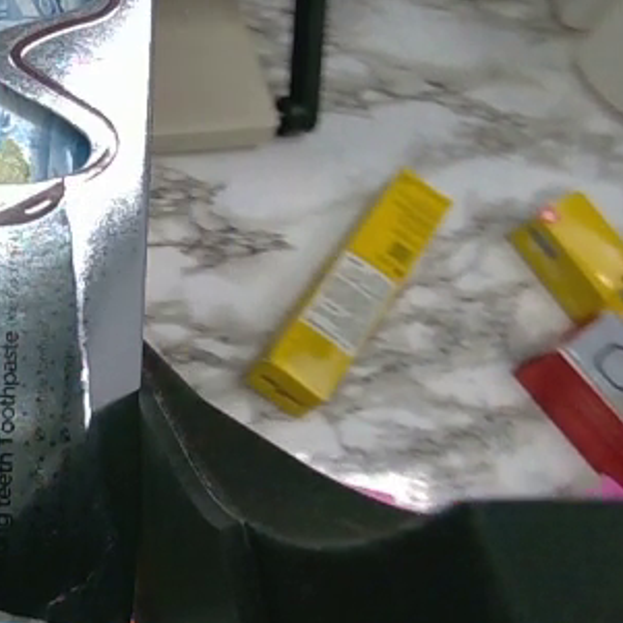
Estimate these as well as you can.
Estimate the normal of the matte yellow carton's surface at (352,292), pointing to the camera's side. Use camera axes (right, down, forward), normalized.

x=0.40, y=-0.32, z=-0.86

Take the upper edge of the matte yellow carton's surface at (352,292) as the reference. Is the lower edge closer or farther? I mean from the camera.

Closer

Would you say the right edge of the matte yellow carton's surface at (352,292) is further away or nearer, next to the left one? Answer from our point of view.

Further away

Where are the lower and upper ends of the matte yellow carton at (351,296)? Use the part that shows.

(275,404) and (430,183)

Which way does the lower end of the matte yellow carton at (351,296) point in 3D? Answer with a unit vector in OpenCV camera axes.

x=-0.50, y=0.71, z=-0.50

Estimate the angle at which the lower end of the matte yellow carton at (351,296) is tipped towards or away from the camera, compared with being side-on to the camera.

33° towards

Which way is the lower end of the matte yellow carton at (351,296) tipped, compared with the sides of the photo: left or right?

Left

